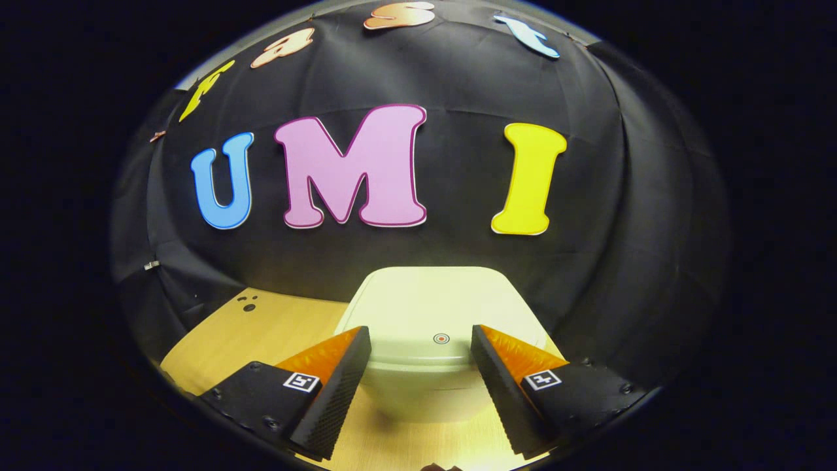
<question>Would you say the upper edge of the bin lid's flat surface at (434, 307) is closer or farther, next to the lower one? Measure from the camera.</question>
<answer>farther</answer>
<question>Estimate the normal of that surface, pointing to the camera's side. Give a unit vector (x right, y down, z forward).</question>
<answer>(0.00, -0.97, -0.26)</answer>
